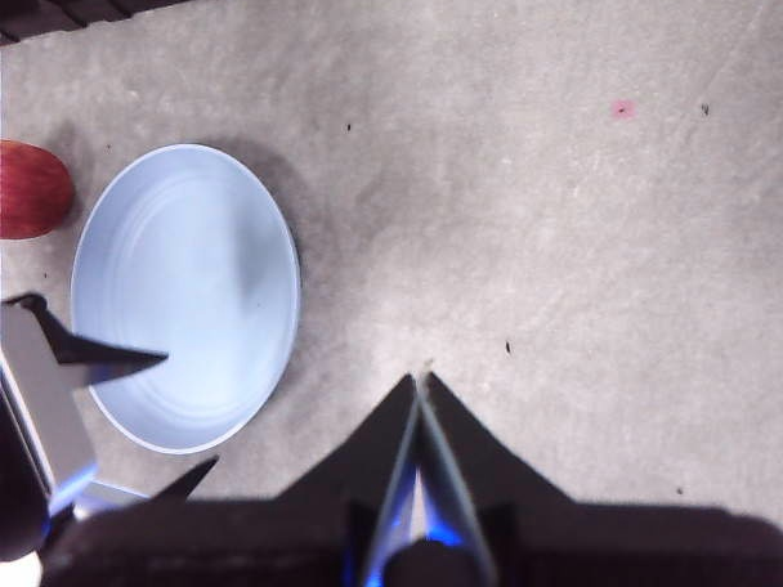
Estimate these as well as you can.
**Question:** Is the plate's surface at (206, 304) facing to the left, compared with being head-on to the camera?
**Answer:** Yes.

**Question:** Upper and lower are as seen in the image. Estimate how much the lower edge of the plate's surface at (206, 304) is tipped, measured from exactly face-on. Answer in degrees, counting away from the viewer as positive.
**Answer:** 1

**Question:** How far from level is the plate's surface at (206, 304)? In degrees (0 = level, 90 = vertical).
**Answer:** 0°.

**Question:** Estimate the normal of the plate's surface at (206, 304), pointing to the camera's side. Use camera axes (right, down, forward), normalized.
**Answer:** (-0.47, 0.00, -0.88)

